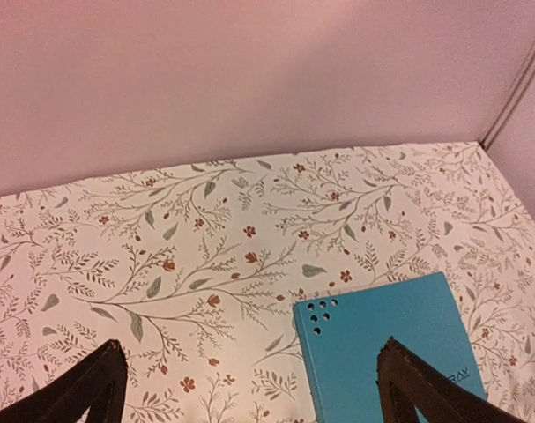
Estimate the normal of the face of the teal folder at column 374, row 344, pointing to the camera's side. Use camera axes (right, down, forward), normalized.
x=0.17, y=-0.54, z=-0.83

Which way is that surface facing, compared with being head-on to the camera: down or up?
up

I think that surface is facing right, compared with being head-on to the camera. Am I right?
yes

